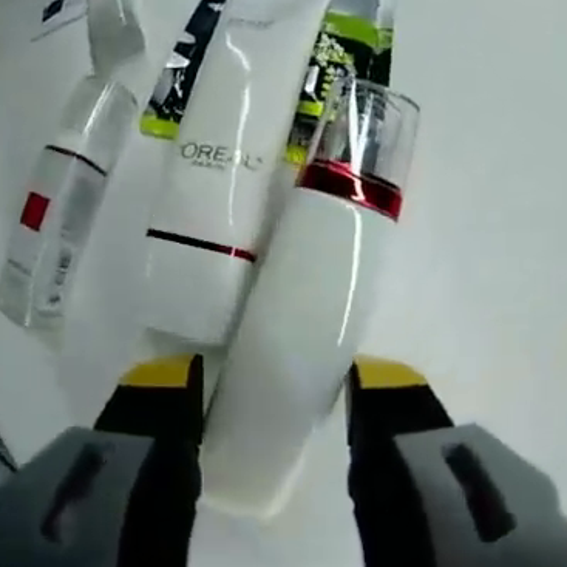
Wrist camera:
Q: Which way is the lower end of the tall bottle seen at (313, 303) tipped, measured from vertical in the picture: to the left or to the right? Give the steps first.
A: Ends: lower (222, 509); upper (383, 85)
Result: Left.
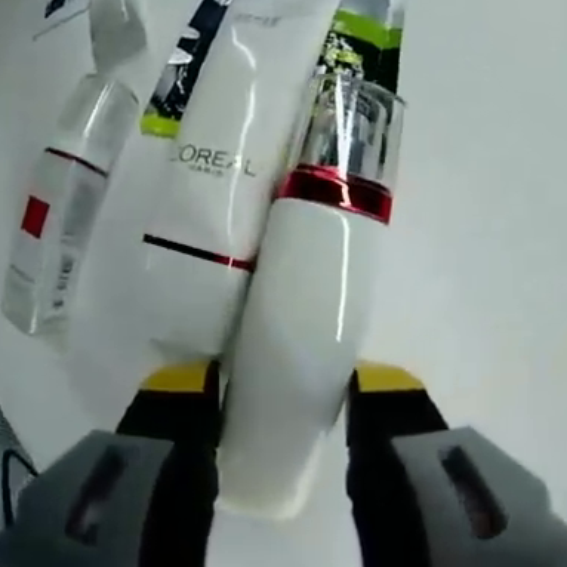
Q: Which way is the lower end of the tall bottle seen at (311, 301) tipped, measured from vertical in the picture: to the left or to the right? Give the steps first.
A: Ends: lower (239, 512); upper (367, 81)
Result: Left.
